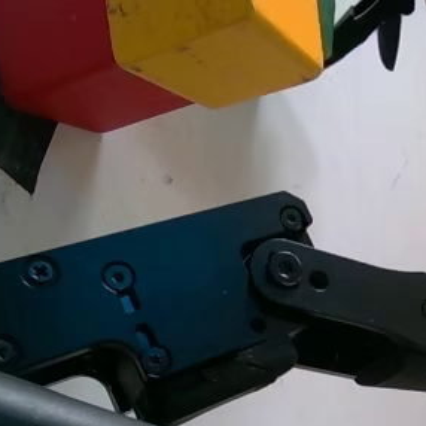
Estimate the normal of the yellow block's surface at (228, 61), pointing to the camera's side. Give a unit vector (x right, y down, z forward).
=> x=0.08, y=0.97, z=-0.23
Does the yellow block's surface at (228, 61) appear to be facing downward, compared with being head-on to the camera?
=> Yes
